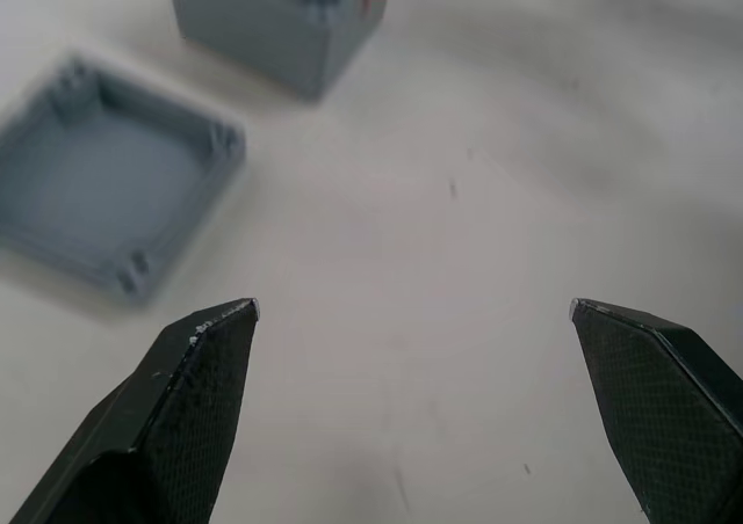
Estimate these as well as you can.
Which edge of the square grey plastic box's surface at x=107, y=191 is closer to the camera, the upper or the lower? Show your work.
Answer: Normal (right, down, forward): x=0.22, y=-0.47, z=-0.85
Result: The lower edge
